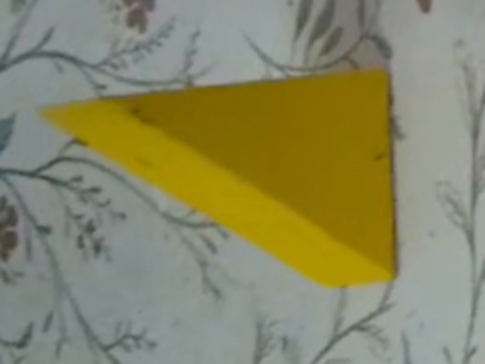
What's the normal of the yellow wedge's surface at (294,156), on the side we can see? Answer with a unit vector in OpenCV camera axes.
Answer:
(0.38, -0.01, -0.92)
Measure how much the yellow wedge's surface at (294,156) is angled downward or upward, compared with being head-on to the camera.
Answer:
1° up
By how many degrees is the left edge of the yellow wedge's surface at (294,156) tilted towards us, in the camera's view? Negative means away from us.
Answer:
23
